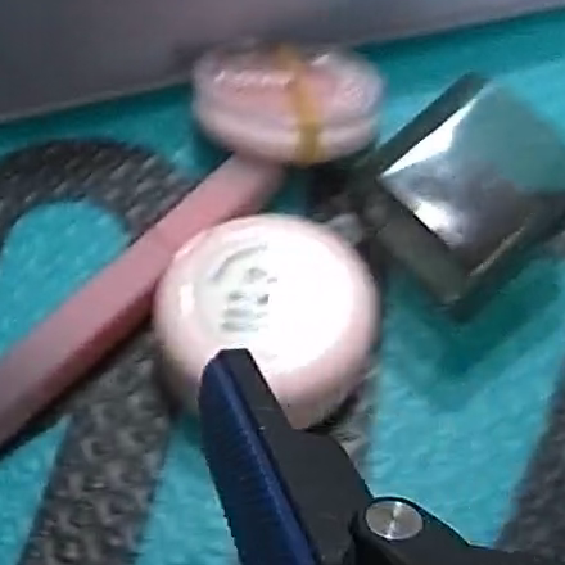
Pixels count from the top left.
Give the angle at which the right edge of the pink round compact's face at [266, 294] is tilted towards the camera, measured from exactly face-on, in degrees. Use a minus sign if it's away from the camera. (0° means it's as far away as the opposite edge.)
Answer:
-2
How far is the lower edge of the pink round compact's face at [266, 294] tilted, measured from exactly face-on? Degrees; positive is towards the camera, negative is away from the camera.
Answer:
32
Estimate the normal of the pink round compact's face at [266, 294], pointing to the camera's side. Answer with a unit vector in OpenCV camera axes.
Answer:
[0.05, -0.54, -0.84]
